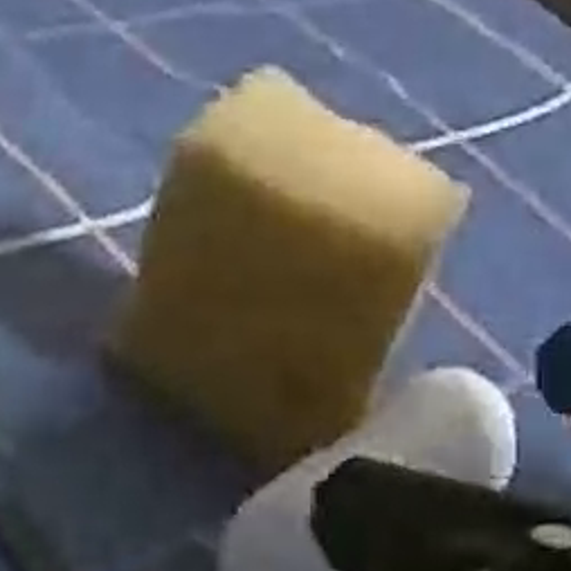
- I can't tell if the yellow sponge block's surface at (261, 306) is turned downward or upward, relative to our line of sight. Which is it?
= Down.
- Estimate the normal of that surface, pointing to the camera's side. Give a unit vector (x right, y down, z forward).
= [-0.28, 0.46, -0.84]
